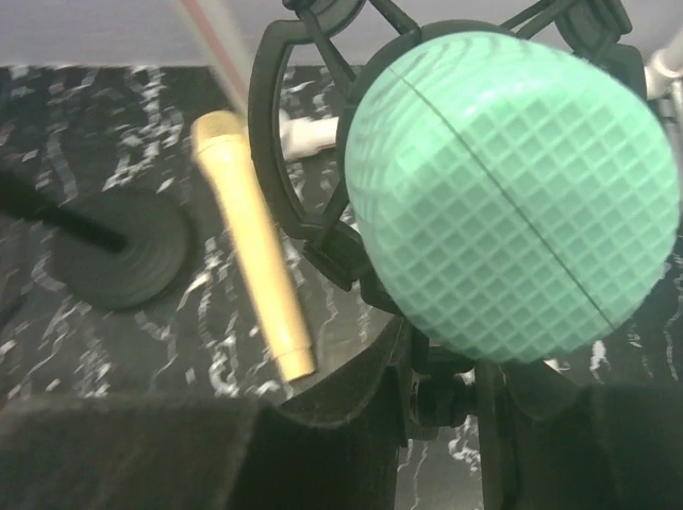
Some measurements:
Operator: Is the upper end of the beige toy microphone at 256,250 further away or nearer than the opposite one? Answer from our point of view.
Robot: Further away
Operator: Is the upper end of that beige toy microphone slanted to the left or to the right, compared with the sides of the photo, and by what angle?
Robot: Left by 19 degrees
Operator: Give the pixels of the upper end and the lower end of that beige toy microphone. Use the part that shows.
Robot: 209,112 and 300,377
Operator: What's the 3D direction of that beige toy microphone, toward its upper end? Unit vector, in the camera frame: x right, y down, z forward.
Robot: [-0.33, -0.93, 0.19]
